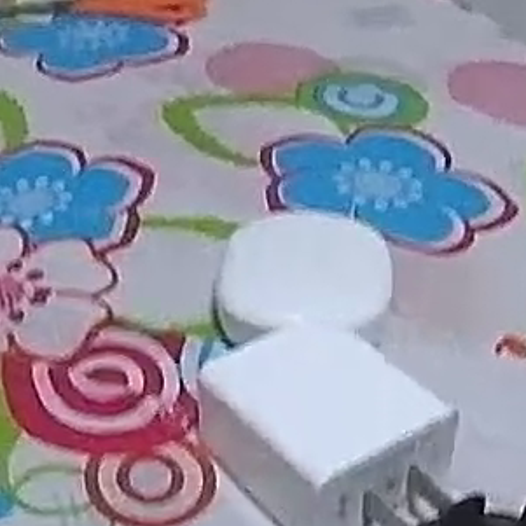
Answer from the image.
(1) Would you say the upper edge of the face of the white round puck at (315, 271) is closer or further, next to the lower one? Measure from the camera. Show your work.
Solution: Normal (right, down, forward): (0.02, -0.81, -0.59)
Result: Further.
